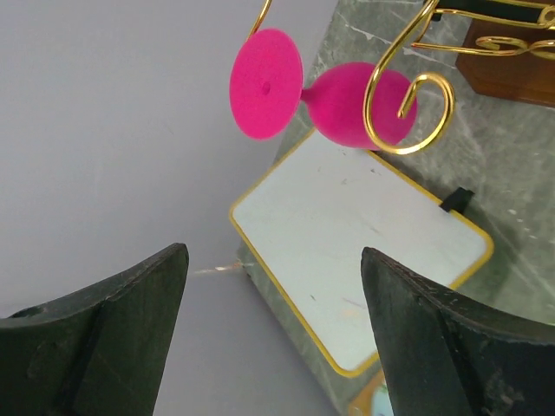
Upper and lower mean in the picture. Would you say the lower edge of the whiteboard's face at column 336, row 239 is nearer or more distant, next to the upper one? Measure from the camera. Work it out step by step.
Normal (right, down, forward): [-0.46, -0.44, -0.77]
Result: nearer

